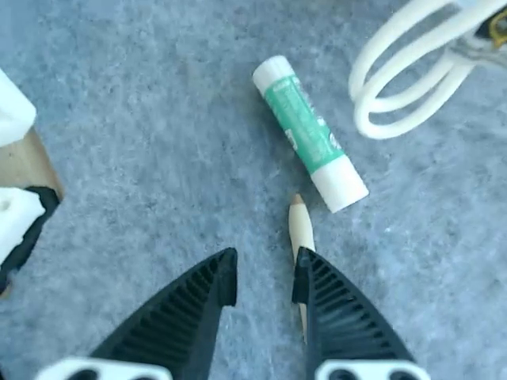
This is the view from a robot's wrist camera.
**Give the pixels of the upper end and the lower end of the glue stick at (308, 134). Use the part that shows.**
(264, 61) and (351, 204)

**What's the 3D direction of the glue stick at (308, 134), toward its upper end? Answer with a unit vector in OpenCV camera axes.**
(-0.48, -0.86, 0.17)

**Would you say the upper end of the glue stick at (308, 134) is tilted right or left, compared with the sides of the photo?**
Left

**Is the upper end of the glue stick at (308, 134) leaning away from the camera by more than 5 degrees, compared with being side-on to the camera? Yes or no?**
Yes

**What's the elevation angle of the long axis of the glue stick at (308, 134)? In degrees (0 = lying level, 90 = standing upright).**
1 degree

